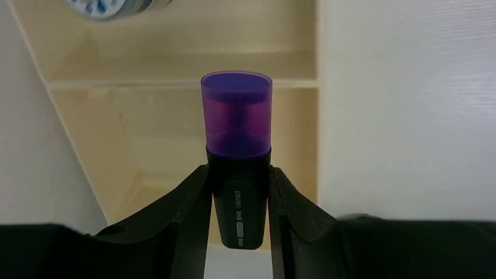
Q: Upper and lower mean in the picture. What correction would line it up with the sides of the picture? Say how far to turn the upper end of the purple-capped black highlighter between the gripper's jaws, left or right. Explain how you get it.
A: Ends: upper (236, 71); lower (241, 249)
Result: Turn it right by 2°
